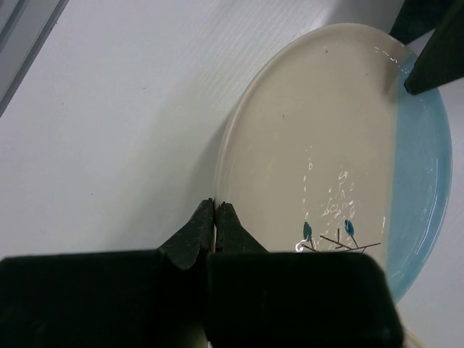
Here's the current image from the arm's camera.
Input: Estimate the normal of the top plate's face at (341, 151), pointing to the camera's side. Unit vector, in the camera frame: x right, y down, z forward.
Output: [0.40, 0.08, -0.91]
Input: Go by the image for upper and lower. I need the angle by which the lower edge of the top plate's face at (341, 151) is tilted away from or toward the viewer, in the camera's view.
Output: 1° away from the viewer.
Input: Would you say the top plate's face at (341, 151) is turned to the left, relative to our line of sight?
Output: No.
